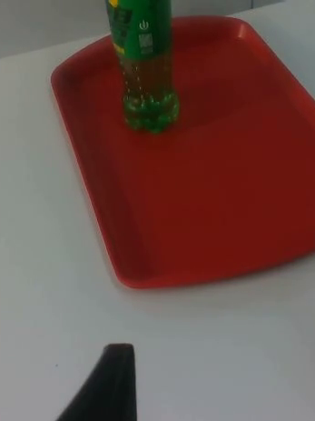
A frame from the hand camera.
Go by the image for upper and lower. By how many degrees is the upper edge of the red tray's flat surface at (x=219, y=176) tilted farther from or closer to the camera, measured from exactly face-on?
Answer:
44° farther from the camera
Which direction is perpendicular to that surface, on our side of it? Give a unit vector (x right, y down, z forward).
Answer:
[-0.08, -0.66, -0.75]
